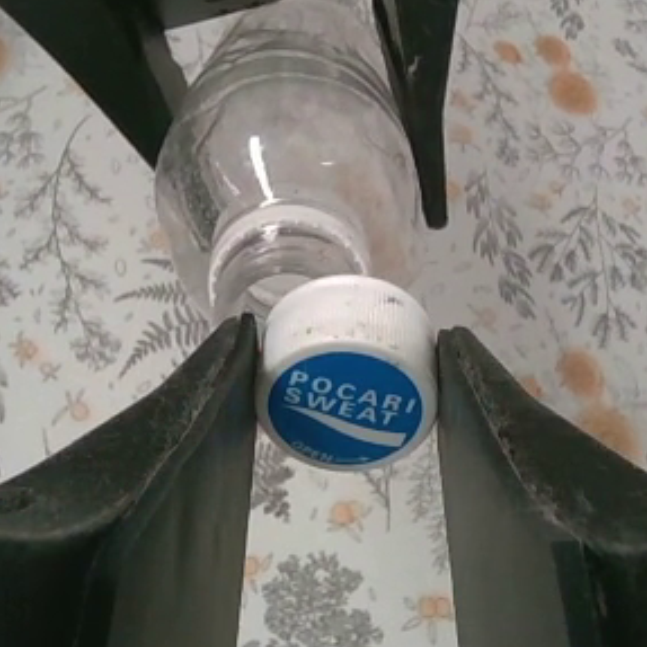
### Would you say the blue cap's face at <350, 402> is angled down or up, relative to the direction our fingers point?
up

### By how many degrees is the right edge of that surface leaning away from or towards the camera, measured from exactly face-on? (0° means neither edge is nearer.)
towards by 2°

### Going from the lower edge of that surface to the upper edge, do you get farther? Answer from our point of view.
no

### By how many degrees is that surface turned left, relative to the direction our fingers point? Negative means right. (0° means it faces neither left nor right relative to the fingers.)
1

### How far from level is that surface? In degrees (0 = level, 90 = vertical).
63°

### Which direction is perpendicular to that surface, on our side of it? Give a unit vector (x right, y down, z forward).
(-0.05, 0.59, -0.80)

